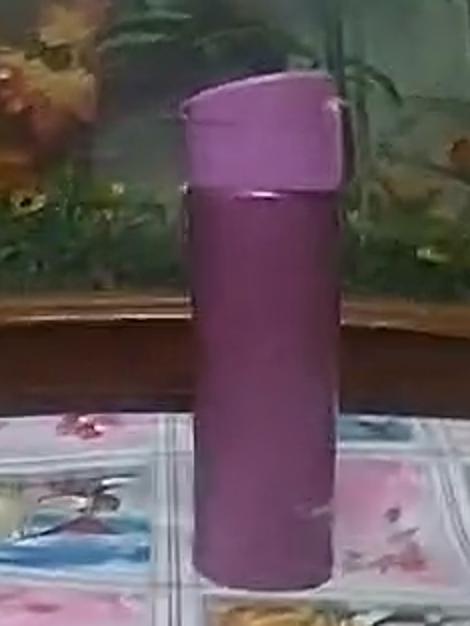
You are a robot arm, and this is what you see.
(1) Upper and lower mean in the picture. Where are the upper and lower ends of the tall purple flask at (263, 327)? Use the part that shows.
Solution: (257, 69) and (257, 589)
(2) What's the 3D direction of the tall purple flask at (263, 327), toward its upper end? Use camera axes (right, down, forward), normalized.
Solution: x=0.02, y=-0.98, z=-0.18
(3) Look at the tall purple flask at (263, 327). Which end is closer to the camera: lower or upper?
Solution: upper
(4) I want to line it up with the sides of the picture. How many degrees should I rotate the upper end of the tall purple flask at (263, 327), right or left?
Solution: 0°
